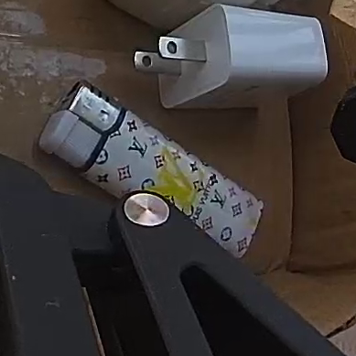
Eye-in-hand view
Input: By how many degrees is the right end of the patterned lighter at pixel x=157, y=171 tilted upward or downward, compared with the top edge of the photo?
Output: down by 28°
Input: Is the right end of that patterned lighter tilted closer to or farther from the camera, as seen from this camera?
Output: farther
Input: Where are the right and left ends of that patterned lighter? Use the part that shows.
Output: x=263, y=226 and x=52, y=113
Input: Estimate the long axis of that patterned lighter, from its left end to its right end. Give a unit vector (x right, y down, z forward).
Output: (0.74, 0.42, 0.52)
